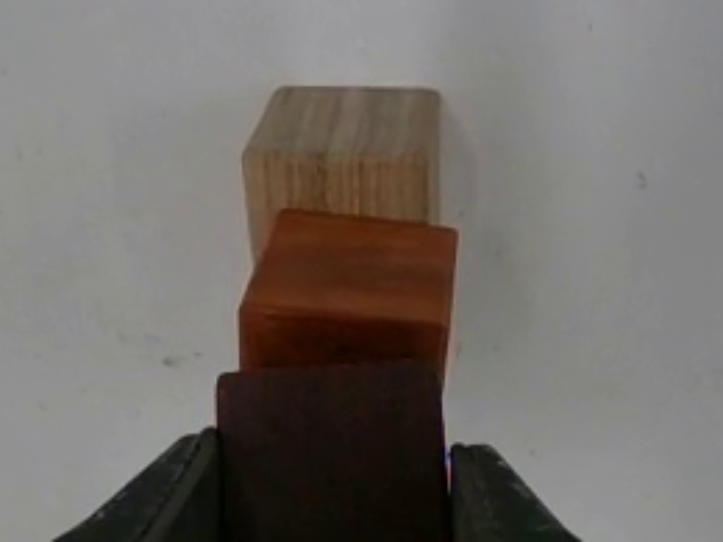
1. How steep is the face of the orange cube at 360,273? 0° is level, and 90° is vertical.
89 degrees.
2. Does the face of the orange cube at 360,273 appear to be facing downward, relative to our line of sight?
No.
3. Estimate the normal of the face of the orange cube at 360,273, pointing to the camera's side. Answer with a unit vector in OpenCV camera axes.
(0.03, -0.85, -0.52)
